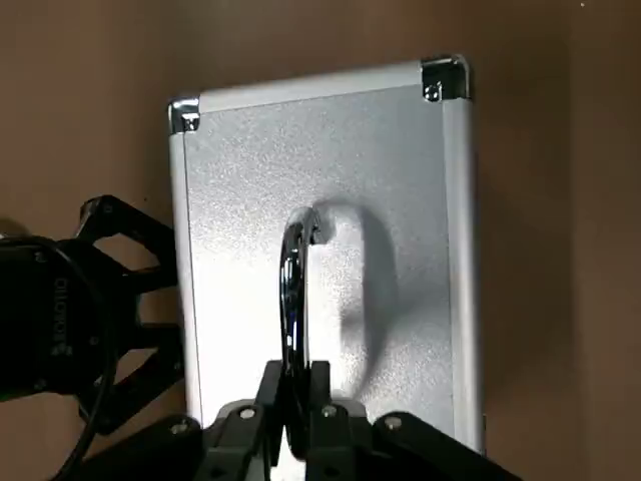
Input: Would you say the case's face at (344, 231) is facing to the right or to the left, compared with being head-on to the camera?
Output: left
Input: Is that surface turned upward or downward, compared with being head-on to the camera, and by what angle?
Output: 3 degrees down
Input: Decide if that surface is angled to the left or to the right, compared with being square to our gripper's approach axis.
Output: left
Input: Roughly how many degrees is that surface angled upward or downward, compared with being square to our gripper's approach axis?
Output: 3 degrees up
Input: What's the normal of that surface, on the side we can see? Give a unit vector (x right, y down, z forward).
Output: (-0.25, 0.07, -0.97)
